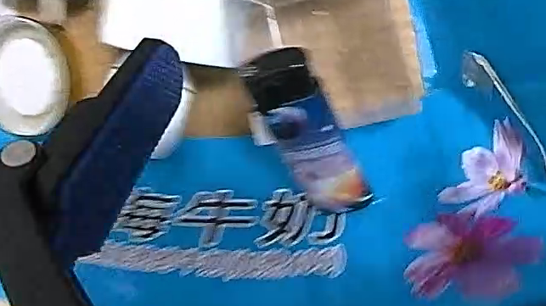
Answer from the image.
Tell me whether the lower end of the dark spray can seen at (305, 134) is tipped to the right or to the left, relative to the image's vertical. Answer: to the right
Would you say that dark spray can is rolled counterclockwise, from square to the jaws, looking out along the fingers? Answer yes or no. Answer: yes
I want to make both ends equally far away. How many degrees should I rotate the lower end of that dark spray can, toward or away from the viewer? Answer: turn it toward the viewer by 43 degrees
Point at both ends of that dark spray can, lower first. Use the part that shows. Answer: (347, 214) and (267, 51)
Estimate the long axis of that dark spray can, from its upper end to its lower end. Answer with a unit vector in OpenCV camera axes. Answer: (0.35, 0.66, 0.66)
